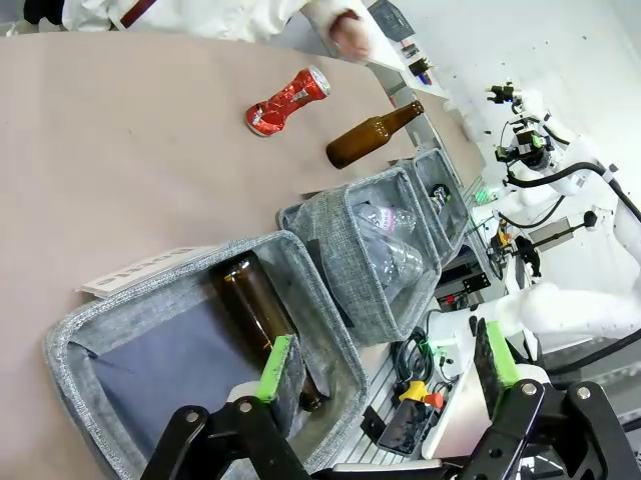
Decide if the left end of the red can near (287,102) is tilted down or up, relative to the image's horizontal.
down

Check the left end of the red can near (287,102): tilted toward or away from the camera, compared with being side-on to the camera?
away

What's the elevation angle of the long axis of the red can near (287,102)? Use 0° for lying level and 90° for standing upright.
84°

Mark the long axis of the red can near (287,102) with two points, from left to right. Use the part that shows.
(252,131) and (323,74)

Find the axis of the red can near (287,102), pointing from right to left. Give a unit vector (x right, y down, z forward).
[-0.75, 0.40, 0.52]

